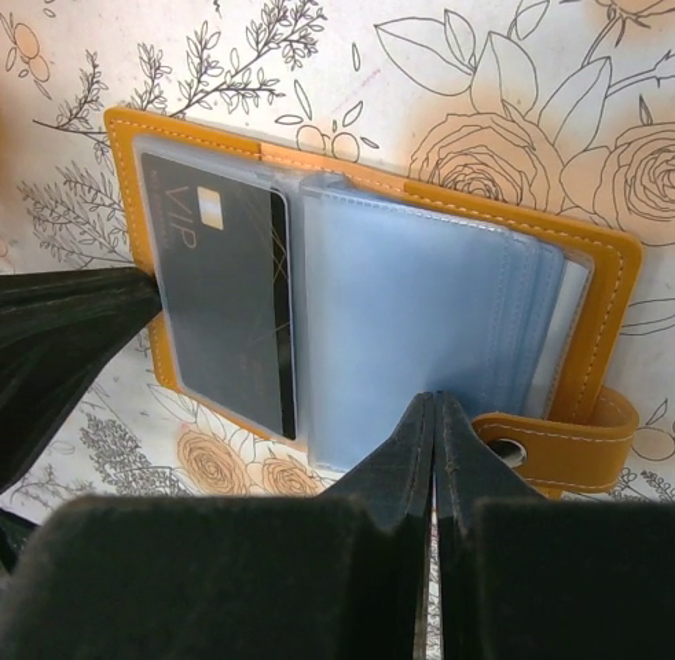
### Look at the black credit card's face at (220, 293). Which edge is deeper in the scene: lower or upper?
The lower edge.

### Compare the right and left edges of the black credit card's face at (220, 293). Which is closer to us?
The right edge.

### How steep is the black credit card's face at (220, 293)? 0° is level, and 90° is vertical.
3°.

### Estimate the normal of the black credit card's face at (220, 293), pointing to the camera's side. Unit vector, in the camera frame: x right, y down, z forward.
[-0.58, 0.41, -0.71]

